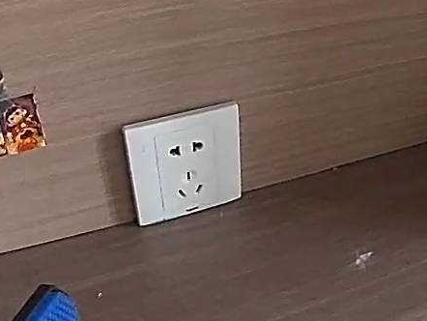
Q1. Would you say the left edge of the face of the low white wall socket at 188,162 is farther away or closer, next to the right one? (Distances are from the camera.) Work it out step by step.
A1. Normal (right, down, forward): (0.36, 0.49, -0.79)
Result: closer

